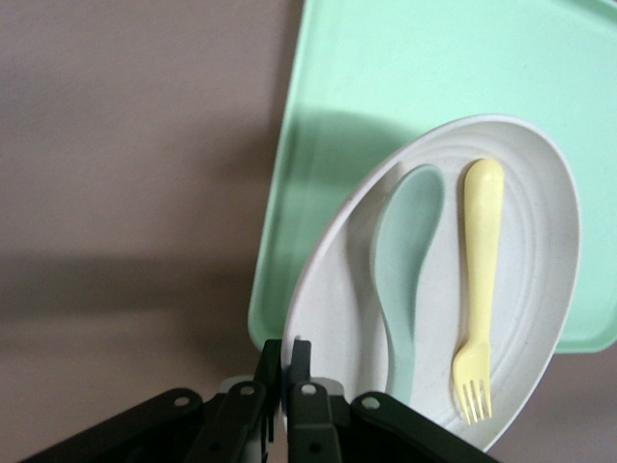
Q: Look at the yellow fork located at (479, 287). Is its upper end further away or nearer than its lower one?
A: Nearer
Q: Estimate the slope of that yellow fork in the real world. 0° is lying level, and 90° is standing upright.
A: 2 degrees
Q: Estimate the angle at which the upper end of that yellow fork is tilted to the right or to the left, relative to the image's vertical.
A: To the right by 4 degrees
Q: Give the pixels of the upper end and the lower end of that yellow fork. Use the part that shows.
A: (488, 158) and (469, 424)
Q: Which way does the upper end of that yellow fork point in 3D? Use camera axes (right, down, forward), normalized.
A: [-0.08, -0.95, -0.29]
